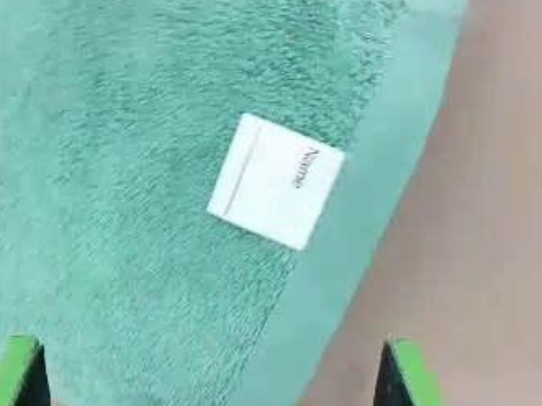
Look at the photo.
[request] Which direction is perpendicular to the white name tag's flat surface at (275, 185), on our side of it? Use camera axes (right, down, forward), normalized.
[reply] [-0.03, 0.26, -0.96]
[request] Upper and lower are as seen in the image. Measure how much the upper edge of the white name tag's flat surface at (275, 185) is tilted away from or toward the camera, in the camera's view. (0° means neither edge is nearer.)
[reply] Toward by 14 degrees
